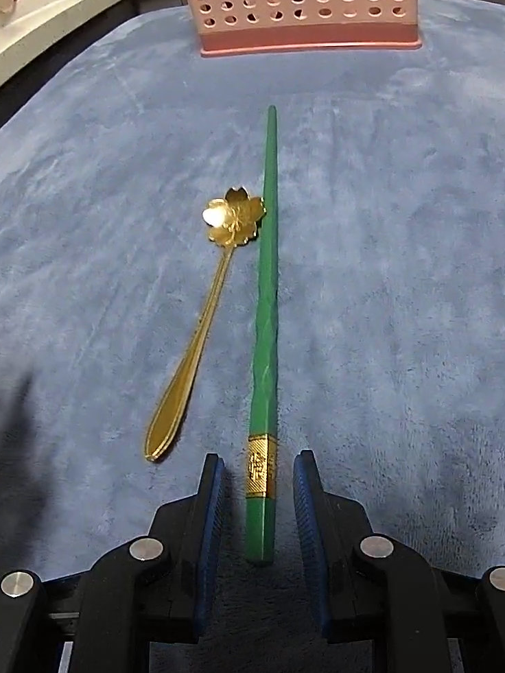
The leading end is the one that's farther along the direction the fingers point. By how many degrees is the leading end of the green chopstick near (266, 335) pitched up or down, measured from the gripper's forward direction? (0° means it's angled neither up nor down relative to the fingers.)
up by 48 degrees
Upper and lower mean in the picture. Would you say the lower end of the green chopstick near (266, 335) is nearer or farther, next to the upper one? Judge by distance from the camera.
nearer
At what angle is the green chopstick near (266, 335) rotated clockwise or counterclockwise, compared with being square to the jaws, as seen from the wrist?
clockwise by 3 degrees
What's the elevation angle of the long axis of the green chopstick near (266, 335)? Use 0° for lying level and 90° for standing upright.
1 degree
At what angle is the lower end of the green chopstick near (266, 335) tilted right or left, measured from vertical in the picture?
left by 2 degrees
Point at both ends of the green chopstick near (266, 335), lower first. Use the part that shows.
(257, 564) and (272, 106)
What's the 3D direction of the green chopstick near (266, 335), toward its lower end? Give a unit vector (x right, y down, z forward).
x=-0.04, y=0.86, z=-0.52
